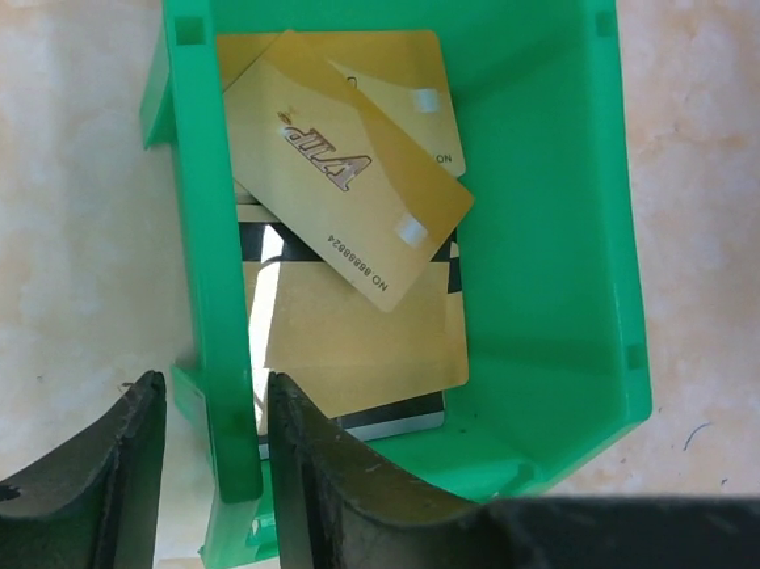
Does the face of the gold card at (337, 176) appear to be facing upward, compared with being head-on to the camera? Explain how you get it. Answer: Normal (right, down, forward): x=0.45, y=-0.17, z=-0.87
Result: Yes.
